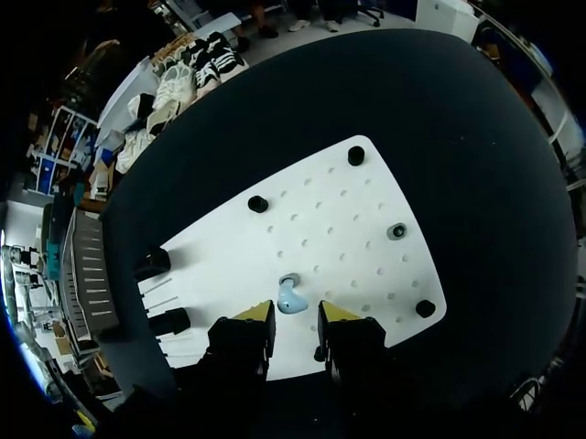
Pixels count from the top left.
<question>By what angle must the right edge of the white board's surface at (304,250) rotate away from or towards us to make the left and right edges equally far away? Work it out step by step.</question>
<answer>Normal (right, down, forward): x=-0.25, y=-0.15, z=-0.96
Result: Turn it 11° away from us.</answer>
